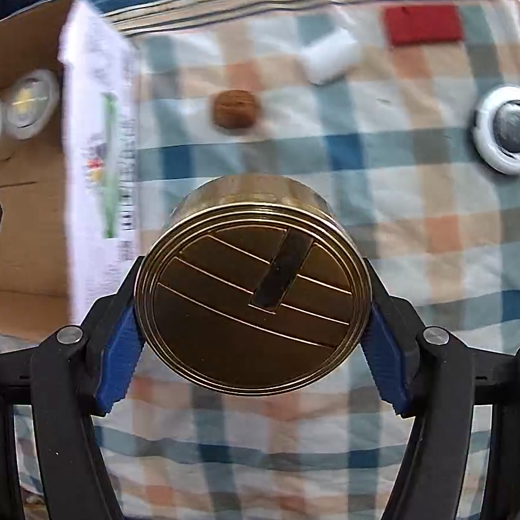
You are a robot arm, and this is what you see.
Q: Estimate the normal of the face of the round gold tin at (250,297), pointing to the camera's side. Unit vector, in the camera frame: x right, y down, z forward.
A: [-0.05, 0.36, -0.93]
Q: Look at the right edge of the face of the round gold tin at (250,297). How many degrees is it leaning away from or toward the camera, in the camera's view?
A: 5° toward
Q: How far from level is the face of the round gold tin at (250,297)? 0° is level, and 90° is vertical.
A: 14°
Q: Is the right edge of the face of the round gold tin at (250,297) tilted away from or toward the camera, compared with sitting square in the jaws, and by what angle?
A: 4° toward
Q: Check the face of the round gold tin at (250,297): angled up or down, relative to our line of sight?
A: down
